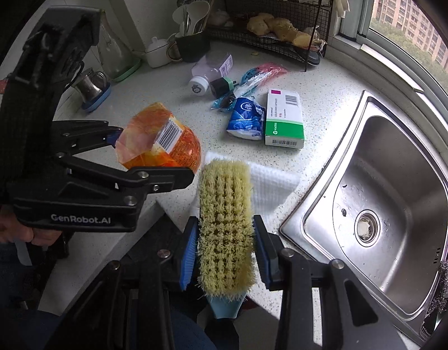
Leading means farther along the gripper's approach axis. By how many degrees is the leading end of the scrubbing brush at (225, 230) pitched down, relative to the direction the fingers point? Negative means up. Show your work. Ends: upper (223, 159); lower (227, 300)
Axis, lower to upper (right, down, forward): (-0.02, -0.94, 0.33)
Fingers: (0.01, -0.25, 0.97)
Result: -56
